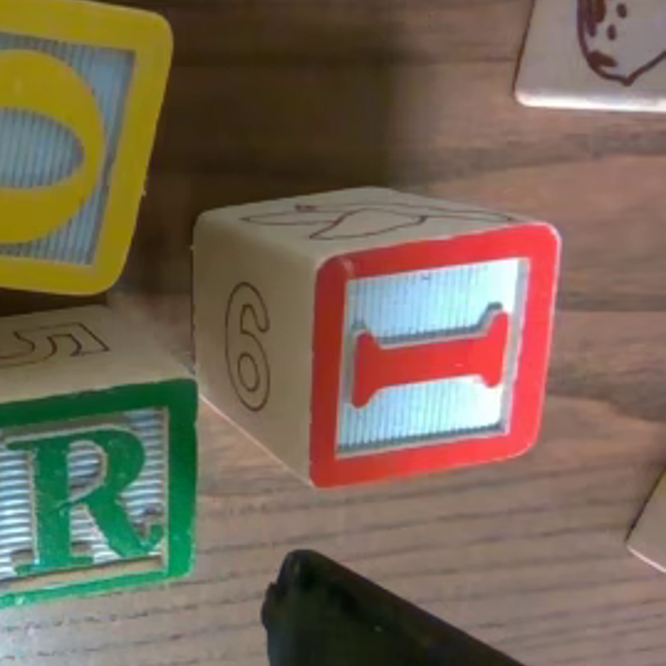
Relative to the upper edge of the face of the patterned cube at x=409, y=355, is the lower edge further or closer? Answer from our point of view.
further
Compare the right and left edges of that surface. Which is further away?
right
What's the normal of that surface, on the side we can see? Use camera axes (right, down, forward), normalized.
(0.52, 0.31, -0.80)
